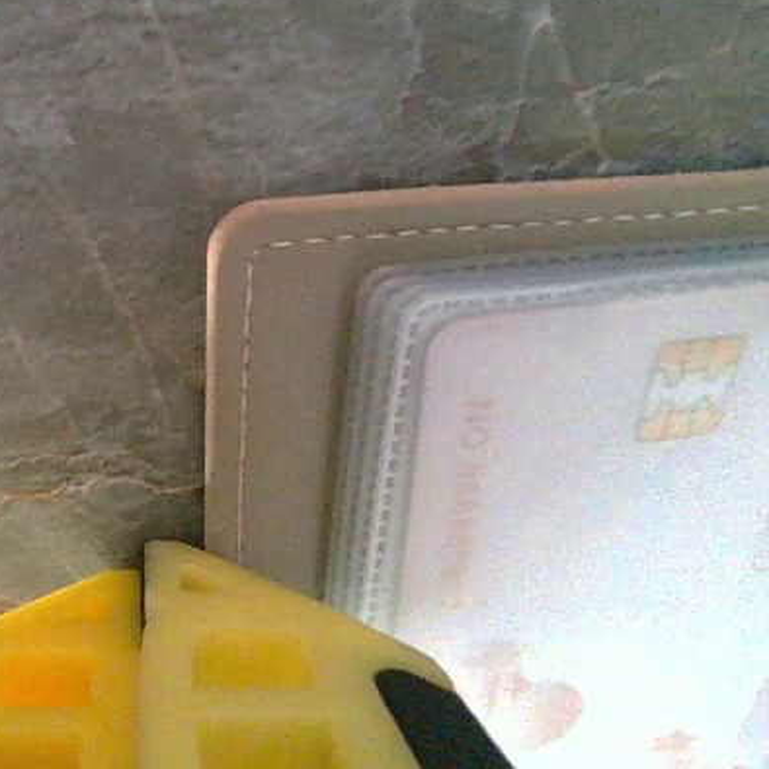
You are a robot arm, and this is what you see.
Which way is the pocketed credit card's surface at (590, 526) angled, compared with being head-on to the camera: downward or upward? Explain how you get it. Normal (right, down, forward): [0.39, 0.48, -0.79]
Result: Down.
